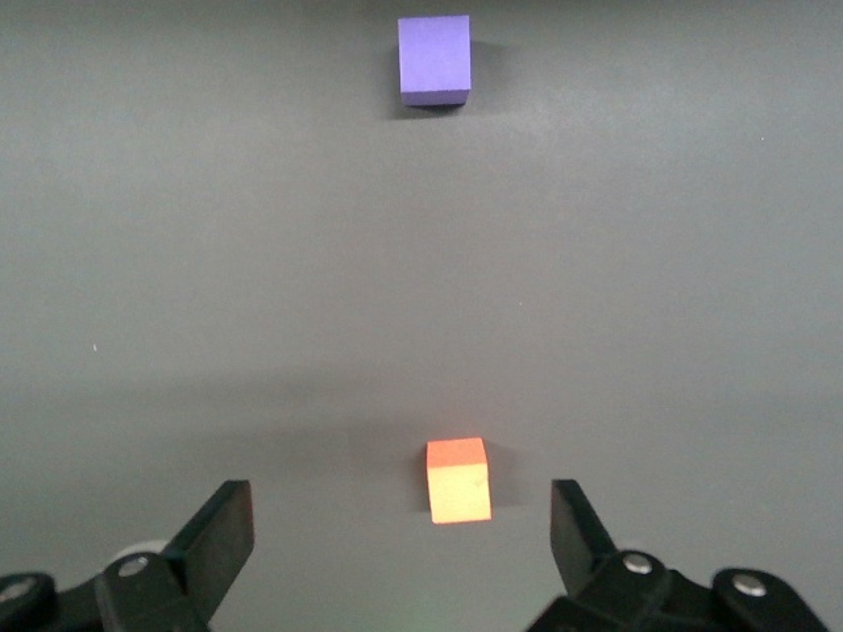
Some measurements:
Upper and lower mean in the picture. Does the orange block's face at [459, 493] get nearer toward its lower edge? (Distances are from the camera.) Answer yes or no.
No.
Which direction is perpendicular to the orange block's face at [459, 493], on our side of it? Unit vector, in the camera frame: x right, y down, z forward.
[0.00, 0.14, -0.99]
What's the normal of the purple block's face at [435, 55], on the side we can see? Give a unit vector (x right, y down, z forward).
[0.02, 0.22, -0.98]
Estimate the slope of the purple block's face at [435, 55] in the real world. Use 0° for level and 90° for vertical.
3 degrees.
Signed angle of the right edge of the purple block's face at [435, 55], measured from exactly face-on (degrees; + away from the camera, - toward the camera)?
3
